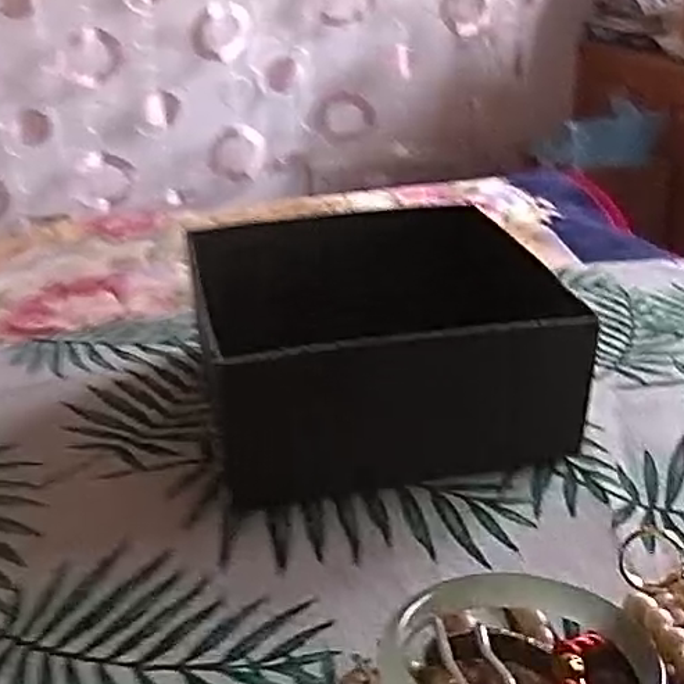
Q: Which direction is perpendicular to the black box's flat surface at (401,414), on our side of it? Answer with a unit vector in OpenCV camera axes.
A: [0.23, 0.45, -0.86]
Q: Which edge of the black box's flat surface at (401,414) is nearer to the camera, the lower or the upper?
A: Upper
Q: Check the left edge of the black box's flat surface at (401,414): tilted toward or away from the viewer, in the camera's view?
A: Toward
